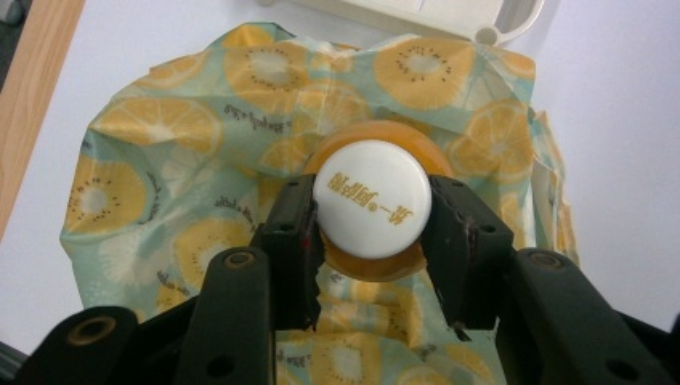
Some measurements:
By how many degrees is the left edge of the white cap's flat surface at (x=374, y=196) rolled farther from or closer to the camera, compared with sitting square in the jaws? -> 10 degrees farther.
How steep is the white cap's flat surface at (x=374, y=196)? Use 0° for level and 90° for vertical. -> 2 degrees.
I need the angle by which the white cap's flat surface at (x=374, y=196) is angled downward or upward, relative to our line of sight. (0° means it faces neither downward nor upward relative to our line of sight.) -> 1 degree up.
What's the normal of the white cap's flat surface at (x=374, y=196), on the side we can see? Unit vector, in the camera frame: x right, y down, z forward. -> (-0.17, -0.04, -0.98)
